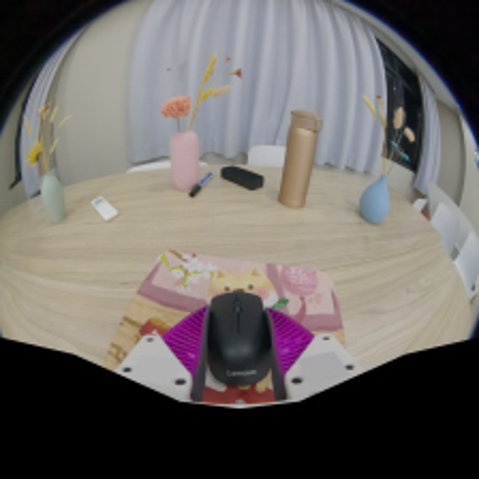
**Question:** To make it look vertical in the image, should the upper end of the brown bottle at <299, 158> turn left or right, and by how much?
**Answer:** turn it left by 10°

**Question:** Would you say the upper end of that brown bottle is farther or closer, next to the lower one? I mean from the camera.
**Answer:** closer

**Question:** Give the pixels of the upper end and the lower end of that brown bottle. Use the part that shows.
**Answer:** <306, 110> and <290, 206>

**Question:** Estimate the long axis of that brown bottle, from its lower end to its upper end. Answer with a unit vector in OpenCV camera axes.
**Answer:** (0.05, -0.77, -0.63)

